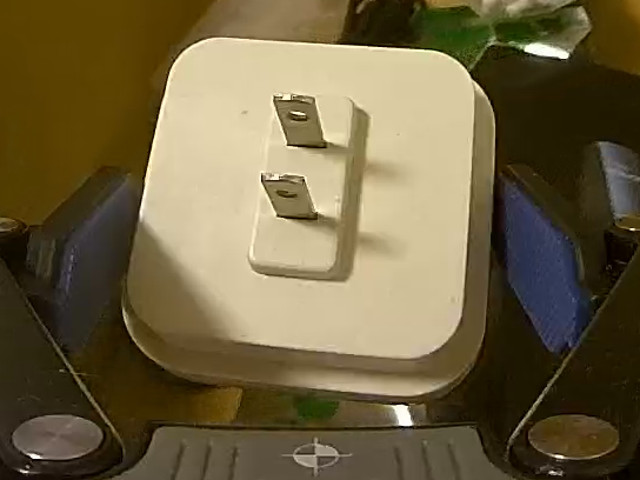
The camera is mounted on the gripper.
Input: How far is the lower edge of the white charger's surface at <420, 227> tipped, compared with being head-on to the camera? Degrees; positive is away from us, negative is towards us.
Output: -20
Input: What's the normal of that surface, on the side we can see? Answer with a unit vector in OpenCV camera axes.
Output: x=-0.06, y=-0.32, z=-0.94
